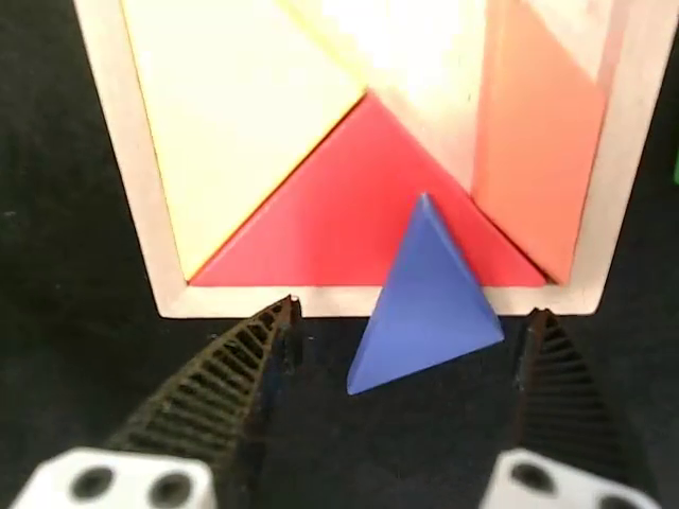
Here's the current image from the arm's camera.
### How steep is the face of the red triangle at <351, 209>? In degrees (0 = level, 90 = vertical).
2°

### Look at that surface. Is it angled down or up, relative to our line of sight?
down

